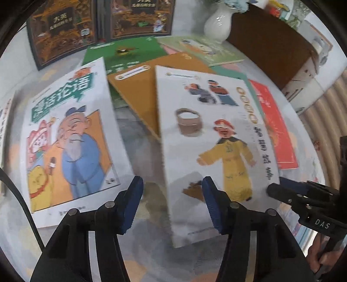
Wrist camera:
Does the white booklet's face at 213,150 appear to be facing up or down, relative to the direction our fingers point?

Up

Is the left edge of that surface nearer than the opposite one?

Yes

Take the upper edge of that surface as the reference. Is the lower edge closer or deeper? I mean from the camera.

Closer

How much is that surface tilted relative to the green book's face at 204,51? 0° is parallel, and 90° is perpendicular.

7°

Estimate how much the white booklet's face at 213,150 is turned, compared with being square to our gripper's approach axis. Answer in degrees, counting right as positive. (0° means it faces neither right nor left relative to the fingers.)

13

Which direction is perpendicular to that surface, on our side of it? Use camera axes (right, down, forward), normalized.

x=0.21, y=-0.39, z=-0.89

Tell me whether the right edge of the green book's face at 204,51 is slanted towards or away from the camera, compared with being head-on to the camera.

Away

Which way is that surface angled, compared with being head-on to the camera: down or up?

Up

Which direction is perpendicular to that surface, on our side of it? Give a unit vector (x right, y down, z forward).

x=0.19, y=-0.51, z=-0.84

